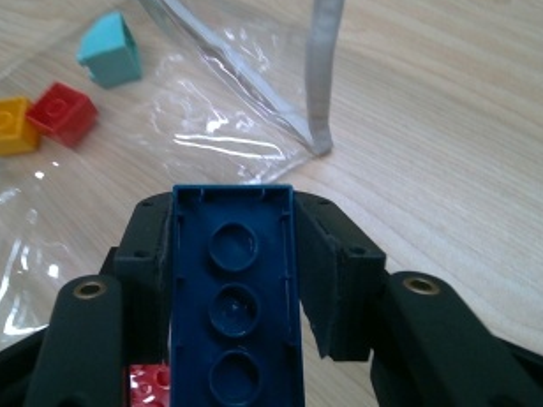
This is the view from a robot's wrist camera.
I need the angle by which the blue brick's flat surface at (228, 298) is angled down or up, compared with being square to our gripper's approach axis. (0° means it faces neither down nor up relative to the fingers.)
38° up

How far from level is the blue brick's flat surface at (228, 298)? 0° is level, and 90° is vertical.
10°

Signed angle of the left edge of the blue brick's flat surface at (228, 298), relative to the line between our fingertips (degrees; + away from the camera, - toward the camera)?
1

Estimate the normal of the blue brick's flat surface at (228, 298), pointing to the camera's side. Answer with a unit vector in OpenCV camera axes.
(0.16, -0.32, -0.93)

